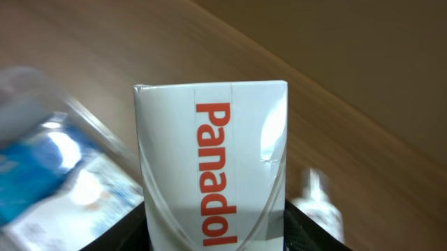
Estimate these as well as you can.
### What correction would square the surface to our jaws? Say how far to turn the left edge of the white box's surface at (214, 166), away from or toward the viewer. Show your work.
Normal (right, down, forward): (0.17, 0.09, -0.98)
Line between the fingertips: (1.00, 0.01, 0.00)
Result: turn it away from the viewer by 10 deg

